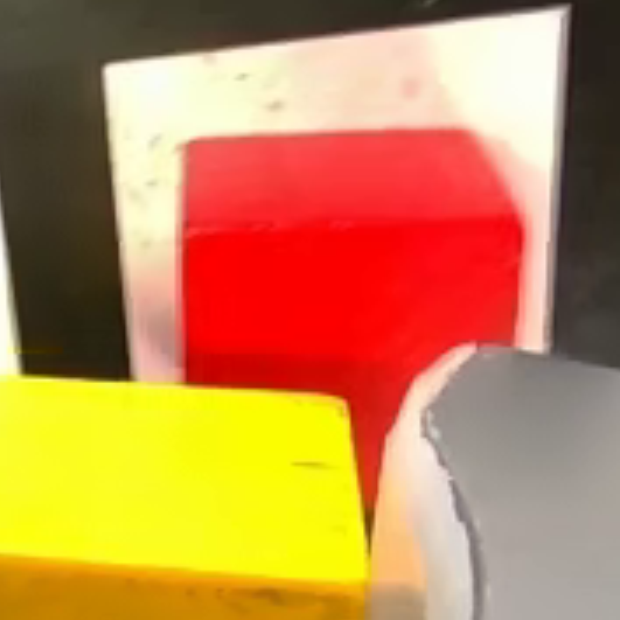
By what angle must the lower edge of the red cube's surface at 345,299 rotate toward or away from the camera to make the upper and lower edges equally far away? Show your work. Normal (right, down, forward): x=0.06, y=0.29, z=-0.96
Result: Turn it toward the camera by 16°
